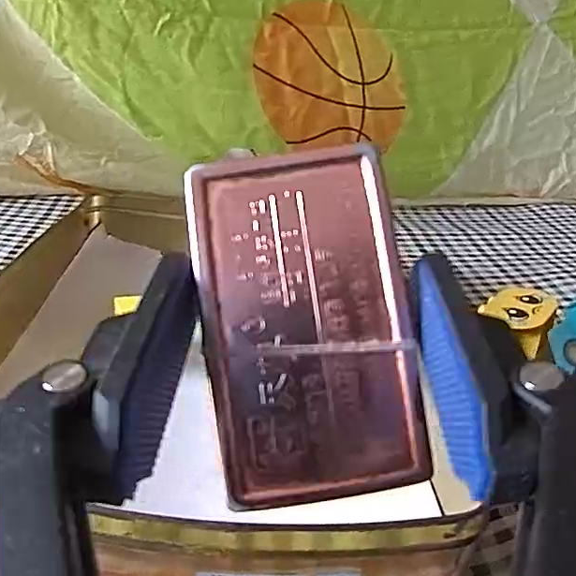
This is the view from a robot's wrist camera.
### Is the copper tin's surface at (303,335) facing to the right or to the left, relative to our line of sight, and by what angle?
0 degrees.

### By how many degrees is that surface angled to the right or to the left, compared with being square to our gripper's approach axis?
2 degrees to the left.

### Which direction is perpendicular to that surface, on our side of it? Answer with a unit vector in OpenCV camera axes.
x=-0.03, y=-0.09, z=-1.00

